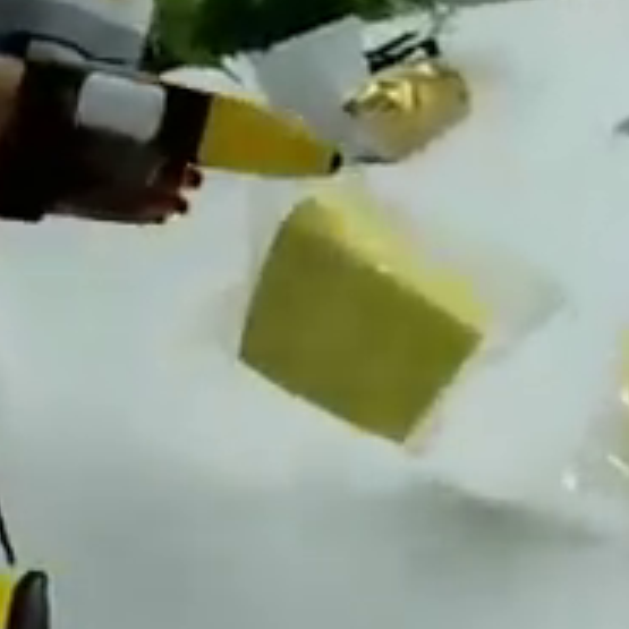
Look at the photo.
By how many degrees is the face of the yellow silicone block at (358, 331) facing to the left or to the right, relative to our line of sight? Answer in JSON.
{"direction": "left", "degrees": 16}

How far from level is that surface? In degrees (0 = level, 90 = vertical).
76°.

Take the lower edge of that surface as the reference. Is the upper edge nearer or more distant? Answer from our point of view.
Nearer.

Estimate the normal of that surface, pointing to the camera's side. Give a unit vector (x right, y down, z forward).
x=-0.30, y=0.37, z=-0.88

